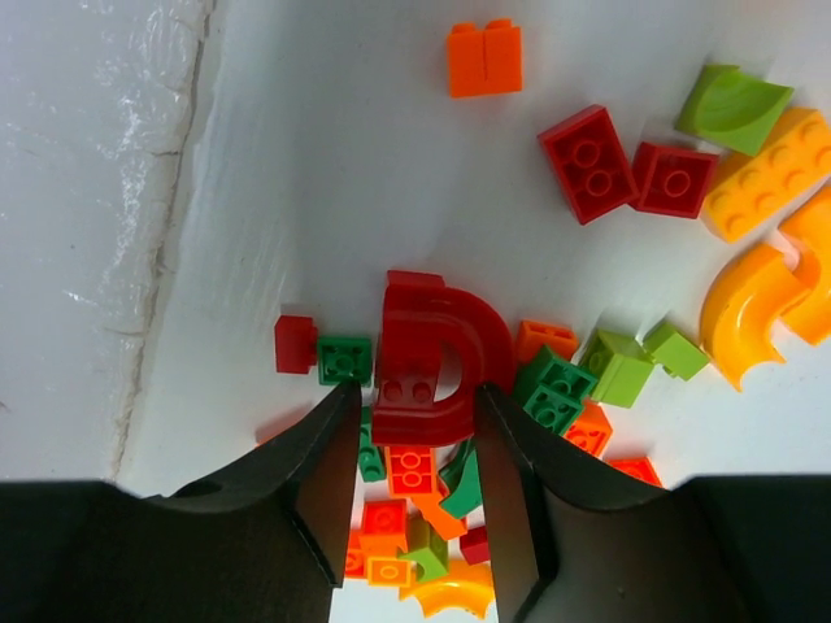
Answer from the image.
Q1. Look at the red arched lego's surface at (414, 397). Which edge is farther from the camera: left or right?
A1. the right edge

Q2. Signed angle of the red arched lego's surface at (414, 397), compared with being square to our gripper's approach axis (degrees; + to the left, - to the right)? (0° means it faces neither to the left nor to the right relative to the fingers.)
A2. -15

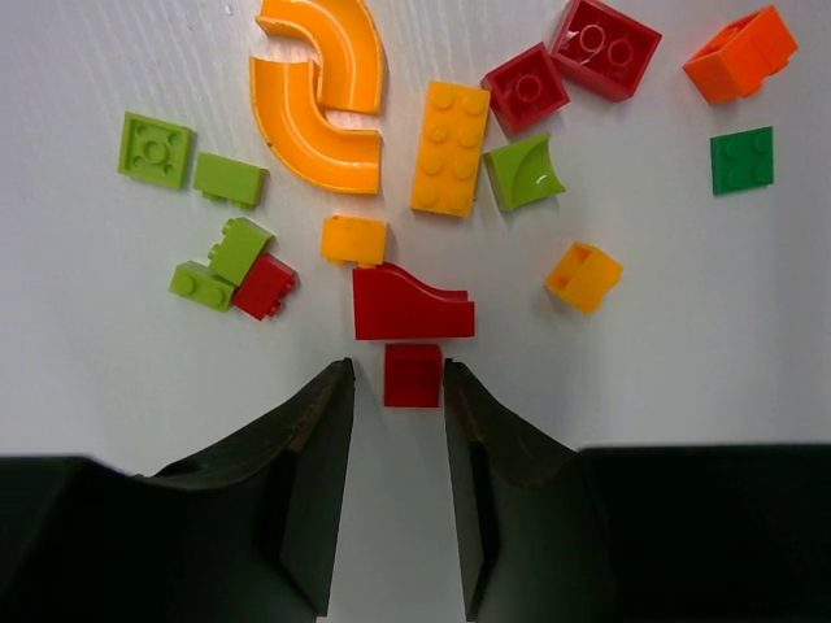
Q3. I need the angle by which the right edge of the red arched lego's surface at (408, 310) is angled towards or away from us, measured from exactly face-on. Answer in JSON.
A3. {"direction": "away", "degrees": 1}

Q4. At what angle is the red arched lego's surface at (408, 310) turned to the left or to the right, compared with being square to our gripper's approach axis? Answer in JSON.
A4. {"direction": "right", "degrees": 2}

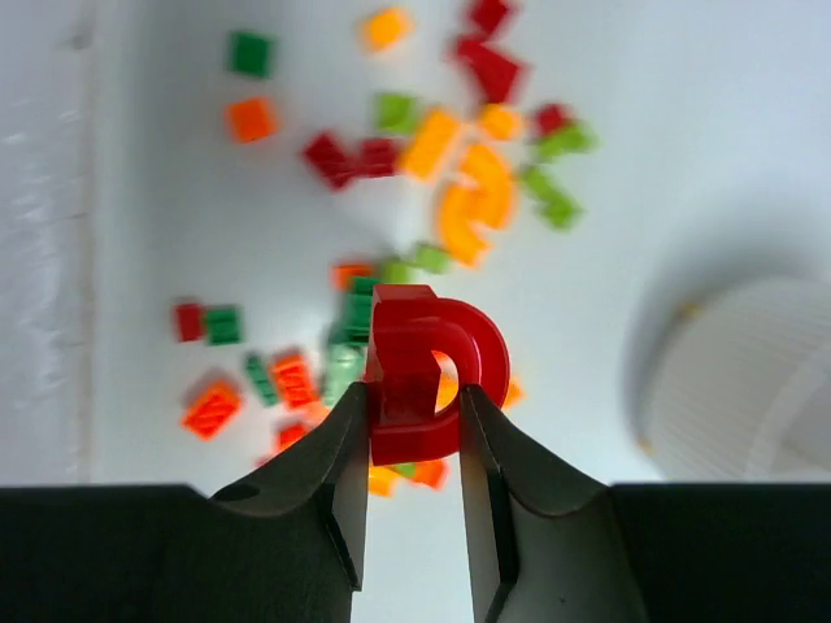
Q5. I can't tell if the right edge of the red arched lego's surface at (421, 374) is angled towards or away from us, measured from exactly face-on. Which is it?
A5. away

